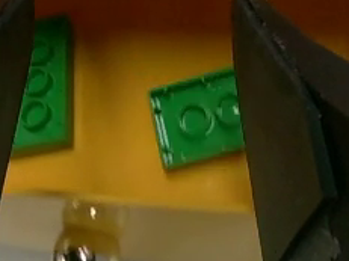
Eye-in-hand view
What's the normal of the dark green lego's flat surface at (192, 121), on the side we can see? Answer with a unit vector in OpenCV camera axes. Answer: x=-0.21, y=-0.32, z=-0.92
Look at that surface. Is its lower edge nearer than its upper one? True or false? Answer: true
